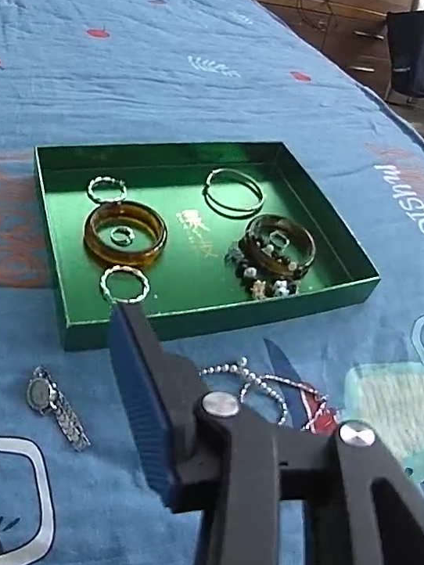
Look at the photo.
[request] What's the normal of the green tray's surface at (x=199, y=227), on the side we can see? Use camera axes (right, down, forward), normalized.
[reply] [0.28, -0.63, -0.72]
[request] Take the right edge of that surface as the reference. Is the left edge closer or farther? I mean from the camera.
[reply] Closer.
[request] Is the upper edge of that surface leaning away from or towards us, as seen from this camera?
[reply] Away from us.
